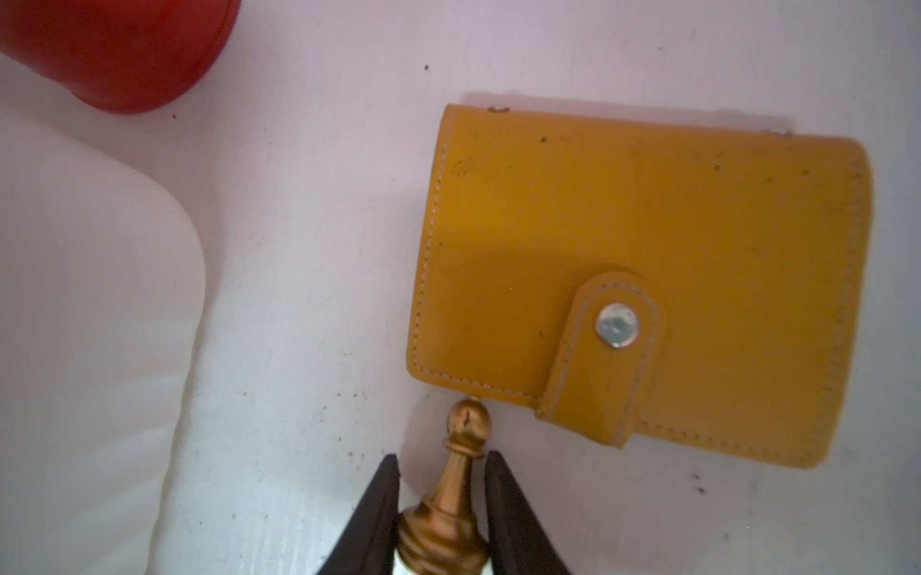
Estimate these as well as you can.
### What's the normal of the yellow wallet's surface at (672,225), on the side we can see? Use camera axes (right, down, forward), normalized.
x=-0.12, y=-0.05, z=-0.99

